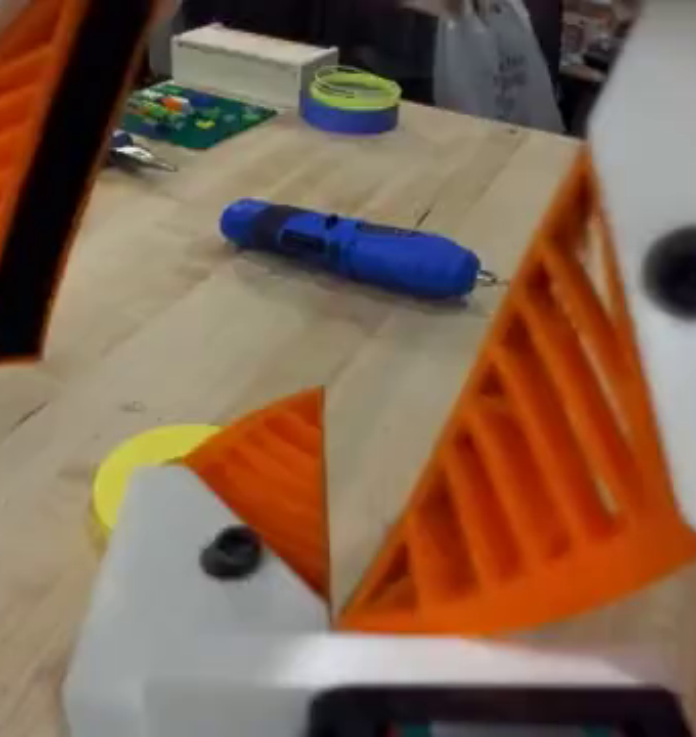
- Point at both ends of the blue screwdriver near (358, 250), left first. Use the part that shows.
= (221, 216) and (495, 283)
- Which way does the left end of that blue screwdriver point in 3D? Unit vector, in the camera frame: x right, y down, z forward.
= [-0.93, -0.27, 0.26]
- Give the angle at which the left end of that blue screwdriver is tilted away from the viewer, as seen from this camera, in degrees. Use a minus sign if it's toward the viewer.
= 17
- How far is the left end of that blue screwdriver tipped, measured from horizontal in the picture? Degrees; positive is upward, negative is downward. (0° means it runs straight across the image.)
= 14
